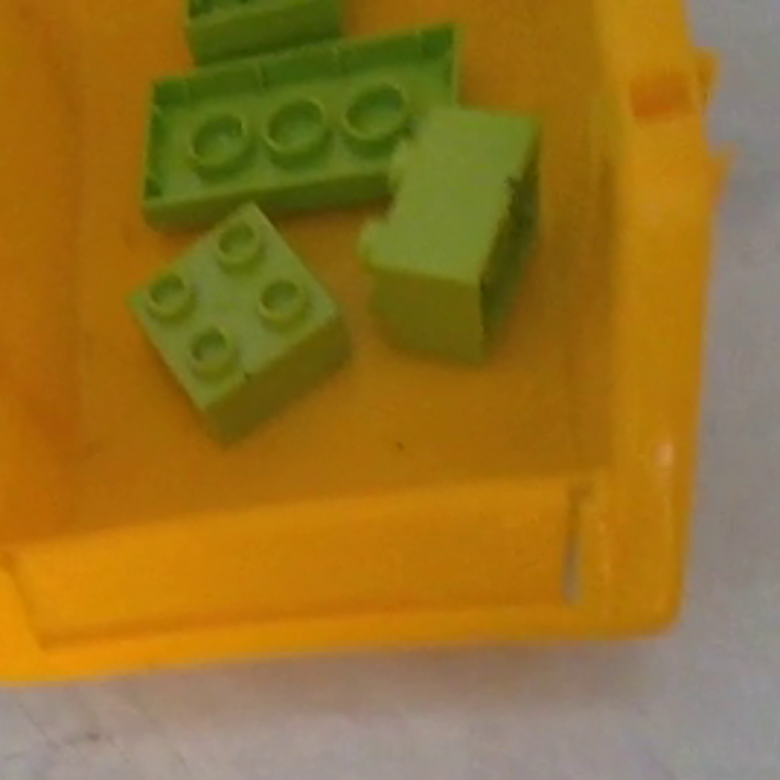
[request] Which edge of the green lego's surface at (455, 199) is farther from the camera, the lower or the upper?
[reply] Upper.
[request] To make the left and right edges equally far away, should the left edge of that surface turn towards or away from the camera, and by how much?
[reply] Turn it towards the camera by 4°.
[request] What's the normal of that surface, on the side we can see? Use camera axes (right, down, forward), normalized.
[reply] (-0.08, -0.42, -0.91)
